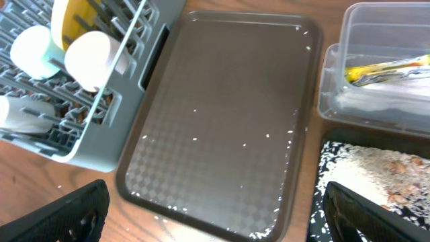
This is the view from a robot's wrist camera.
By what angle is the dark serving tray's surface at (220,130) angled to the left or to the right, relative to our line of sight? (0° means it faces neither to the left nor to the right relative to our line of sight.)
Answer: to the left by 13°
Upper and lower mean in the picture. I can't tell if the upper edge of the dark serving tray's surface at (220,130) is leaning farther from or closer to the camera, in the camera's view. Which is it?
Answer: farther from the camera
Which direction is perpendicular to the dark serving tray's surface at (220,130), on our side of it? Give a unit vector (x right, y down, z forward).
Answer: [-0.23, -0.32, -0.92]
